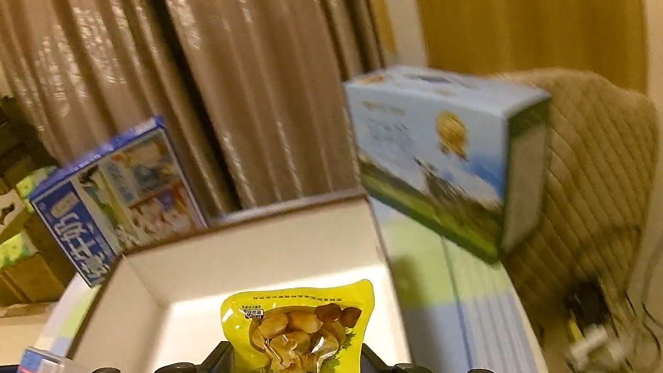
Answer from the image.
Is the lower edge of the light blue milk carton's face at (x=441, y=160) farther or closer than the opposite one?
farther
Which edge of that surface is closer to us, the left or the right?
right
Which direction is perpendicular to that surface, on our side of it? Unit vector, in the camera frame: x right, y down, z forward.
x=-0.81, y=0.42, z=-0.41
